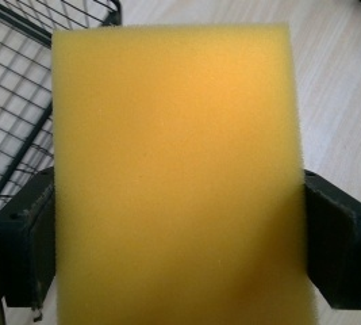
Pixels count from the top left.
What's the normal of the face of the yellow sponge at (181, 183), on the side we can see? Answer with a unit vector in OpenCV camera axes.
(0.13, -0.04, -0.99)
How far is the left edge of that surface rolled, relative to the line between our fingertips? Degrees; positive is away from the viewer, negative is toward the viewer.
-1
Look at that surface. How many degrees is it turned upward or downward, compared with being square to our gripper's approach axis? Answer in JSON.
{"direction": "up", "degrees": 20}
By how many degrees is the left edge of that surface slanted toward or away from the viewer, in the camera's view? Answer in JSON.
{"direction": "toward", "degrees": 8}
